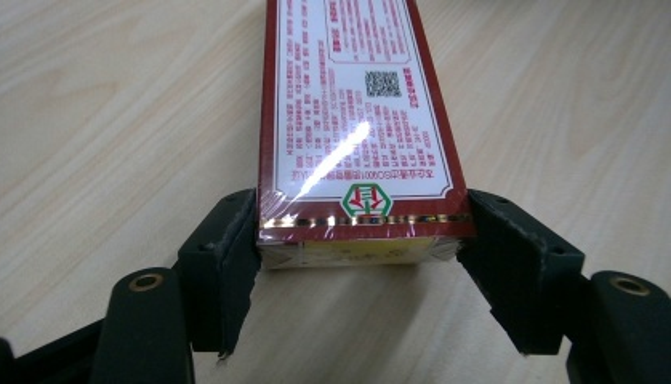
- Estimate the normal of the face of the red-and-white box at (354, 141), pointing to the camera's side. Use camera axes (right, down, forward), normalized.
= (0.05, -0.43, -0.90)
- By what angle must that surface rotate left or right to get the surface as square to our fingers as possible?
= turn it left by 3 deg
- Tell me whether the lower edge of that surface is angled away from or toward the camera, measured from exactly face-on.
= toward
